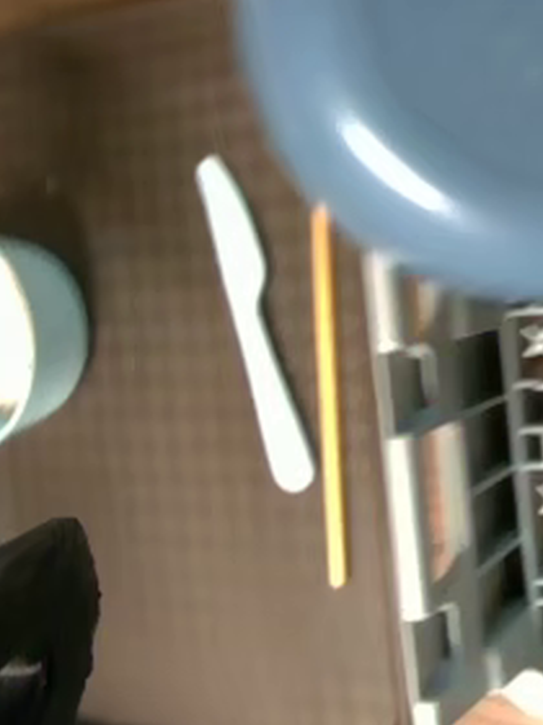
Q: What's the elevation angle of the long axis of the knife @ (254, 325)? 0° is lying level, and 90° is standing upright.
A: 0 degrees
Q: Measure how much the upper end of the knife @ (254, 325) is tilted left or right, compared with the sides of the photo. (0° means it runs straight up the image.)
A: left by 14 degrees
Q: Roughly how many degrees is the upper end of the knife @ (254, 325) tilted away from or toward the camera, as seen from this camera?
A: away by 4 degrees
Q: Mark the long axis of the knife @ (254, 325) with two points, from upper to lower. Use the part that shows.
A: (213, 155) and (295, 492)
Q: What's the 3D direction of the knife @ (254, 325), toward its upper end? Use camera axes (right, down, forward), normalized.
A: (-0.24, -0.97, 0.02)
